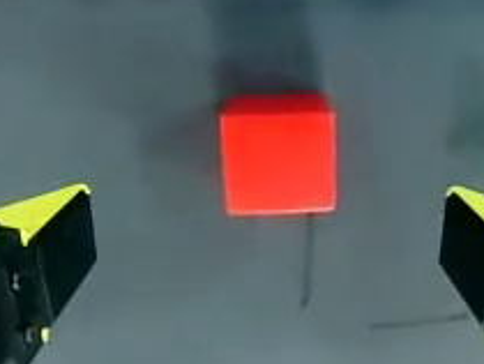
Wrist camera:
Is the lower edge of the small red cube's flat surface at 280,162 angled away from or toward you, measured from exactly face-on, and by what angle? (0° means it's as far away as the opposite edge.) 18° away from me
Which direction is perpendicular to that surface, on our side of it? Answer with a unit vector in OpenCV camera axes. [-0.05, 0.35, -0.94]
